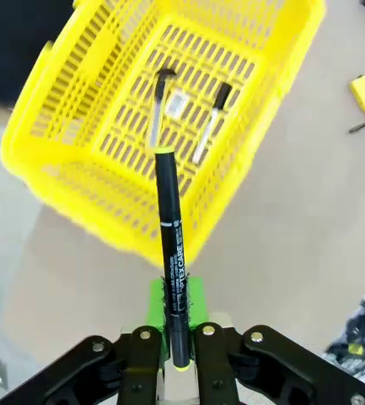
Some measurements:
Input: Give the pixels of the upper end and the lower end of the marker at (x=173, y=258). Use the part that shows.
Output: (x=165, y=147) and (x=180, y=368)
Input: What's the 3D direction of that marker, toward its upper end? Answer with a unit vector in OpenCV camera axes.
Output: x=-0.07, y=-0.99, z=-0.13
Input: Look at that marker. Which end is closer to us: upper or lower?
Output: The upper end
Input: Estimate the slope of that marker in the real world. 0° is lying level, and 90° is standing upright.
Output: 2°
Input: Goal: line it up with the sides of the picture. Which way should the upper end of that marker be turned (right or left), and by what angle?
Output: Turn it right by 4°
